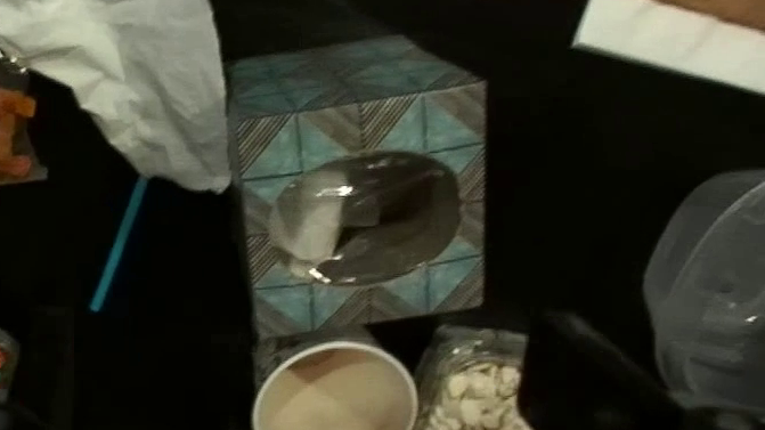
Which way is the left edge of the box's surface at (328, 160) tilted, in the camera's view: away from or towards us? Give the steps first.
Normal (right, down, forward): [0.25, 0.34, -0.91]
Result: Towards us
